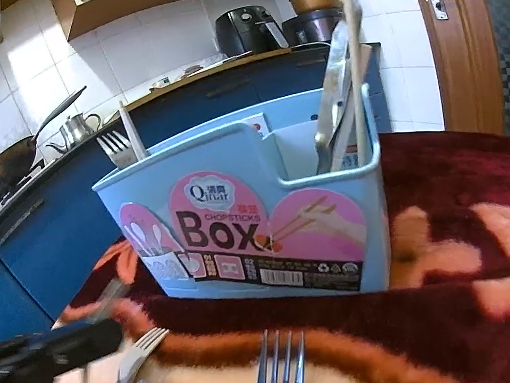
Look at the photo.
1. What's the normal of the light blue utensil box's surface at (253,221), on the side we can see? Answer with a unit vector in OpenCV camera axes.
(-0.33, 0.46, -0.82)
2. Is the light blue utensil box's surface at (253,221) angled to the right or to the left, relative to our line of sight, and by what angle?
left by 23 deg
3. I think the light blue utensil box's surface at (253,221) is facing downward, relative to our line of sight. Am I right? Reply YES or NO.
YES
